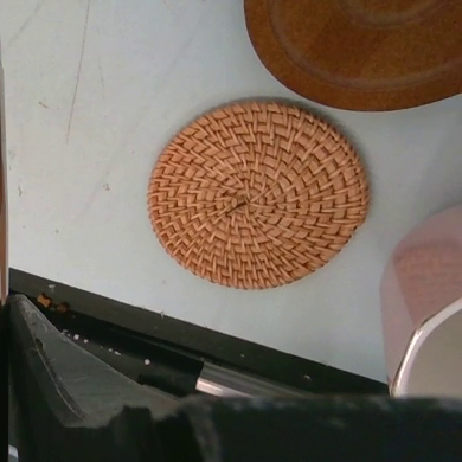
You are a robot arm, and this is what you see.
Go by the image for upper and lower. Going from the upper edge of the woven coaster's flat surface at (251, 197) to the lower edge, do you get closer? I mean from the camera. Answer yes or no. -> No
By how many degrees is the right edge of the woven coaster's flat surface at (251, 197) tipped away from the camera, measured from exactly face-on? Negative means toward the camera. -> -5
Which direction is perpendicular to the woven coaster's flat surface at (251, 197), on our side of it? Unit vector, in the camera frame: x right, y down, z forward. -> x=-0.12, y=0.29, z=-0.95
